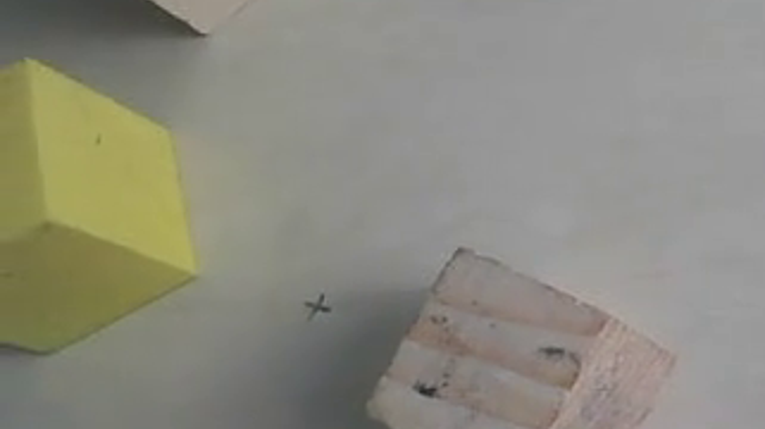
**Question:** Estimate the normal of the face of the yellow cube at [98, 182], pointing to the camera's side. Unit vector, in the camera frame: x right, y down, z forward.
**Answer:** [0.82, -0.43, -0.38]

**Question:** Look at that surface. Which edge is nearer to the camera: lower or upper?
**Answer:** Lower

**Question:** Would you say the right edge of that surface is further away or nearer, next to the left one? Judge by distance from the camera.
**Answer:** Further away

